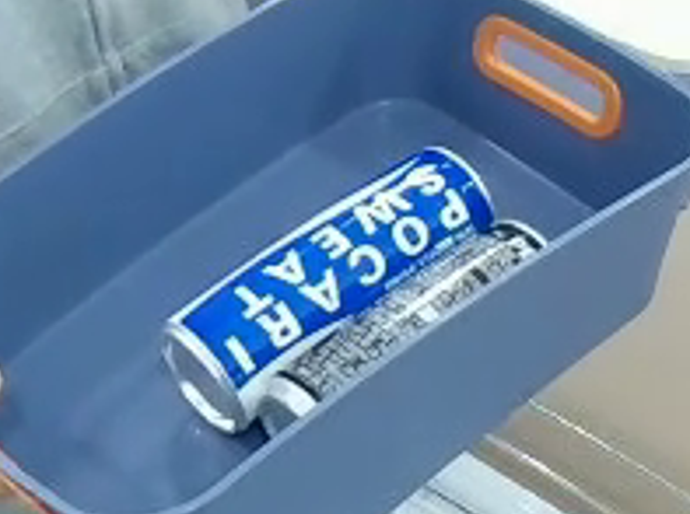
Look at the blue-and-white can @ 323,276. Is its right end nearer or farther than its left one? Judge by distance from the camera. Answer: Farther.
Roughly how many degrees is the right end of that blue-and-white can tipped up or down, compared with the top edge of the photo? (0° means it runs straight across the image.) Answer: Up by 36 degrees.
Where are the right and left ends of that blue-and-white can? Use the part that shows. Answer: 474,171 and 178,388
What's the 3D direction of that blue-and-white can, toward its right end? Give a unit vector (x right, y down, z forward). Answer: x=0.73, y=-0.53, z=0.42
